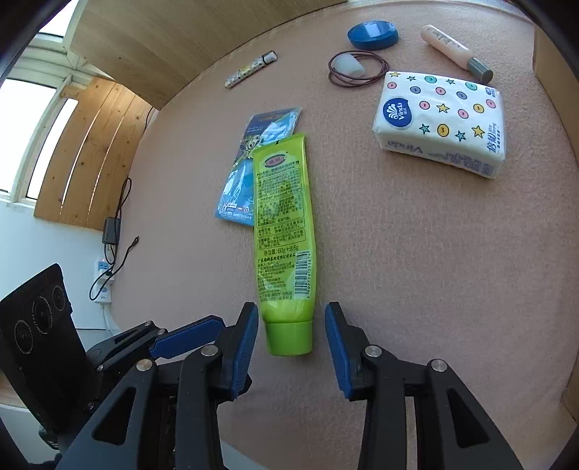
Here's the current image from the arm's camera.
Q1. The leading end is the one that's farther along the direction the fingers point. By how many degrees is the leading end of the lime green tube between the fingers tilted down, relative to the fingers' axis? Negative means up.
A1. -59

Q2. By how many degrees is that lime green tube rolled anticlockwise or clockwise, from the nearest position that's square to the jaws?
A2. anticlockwise by 4 degrees

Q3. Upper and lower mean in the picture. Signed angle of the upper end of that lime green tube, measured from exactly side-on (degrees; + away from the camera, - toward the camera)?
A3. 23

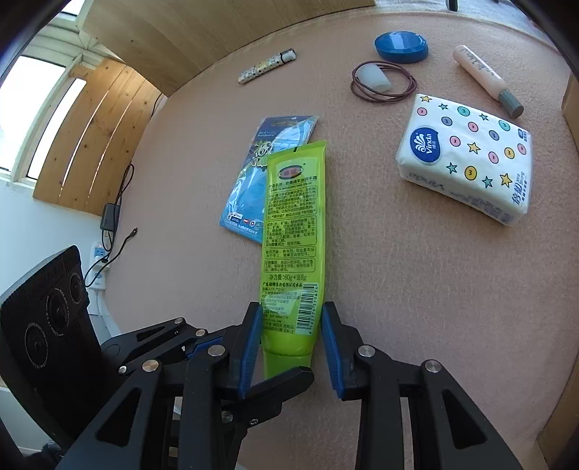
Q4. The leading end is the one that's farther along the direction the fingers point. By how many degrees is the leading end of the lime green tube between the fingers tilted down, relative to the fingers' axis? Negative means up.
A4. -65

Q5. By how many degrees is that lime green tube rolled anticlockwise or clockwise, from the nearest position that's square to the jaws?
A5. clockwise by 2 degrees

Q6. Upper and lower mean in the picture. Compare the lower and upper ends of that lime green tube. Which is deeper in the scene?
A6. the upper end

